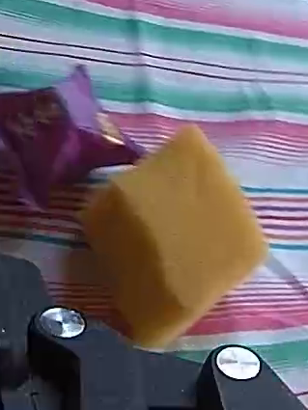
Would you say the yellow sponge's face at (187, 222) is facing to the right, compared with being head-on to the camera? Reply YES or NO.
YES
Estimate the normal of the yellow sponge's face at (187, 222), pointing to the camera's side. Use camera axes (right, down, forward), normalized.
[0.45, -0.45, -0.77]
